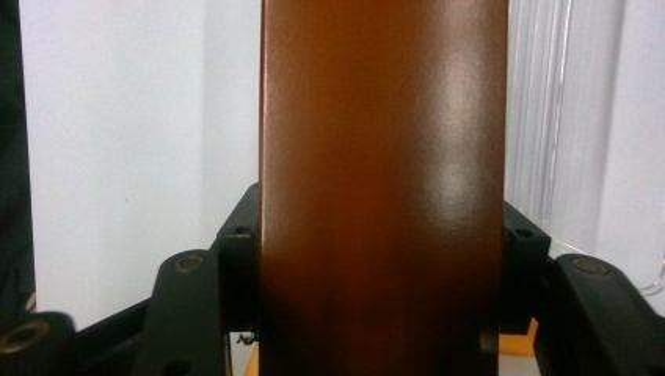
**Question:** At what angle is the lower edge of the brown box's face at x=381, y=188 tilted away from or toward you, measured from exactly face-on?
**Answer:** Away by 5 degrees.

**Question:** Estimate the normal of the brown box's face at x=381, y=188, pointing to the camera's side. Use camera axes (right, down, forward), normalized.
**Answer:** x=-0.03, y=0.09, z=-1.00

